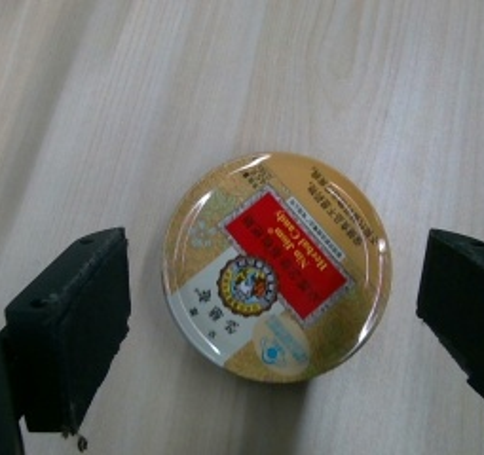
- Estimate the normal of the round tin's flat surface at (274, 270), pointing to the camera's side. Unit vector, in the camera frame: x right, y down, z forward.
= x=0.05, y=-0.21, z=-0.98
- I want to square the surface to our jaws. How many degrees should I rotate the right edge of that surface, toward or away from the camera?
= Turn it toward the camera by 3°.
